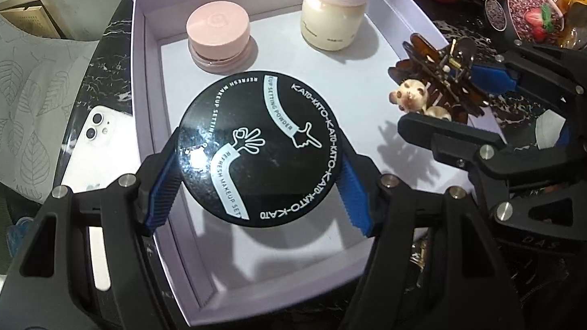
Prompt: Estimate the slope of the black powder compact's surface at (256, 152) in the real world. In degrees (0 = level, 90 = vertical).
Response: 0 degrees

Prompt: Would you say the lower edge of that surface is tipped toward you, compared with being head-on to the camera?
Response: yes

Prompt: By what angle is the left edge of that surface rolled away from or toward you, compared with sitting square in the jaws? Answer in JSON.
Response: {"direction": "none", "degrees": 0}

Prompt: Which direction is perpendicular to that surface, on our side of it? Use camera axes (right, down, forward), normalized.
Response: x=0.14, y=-0.20, z=-0.97

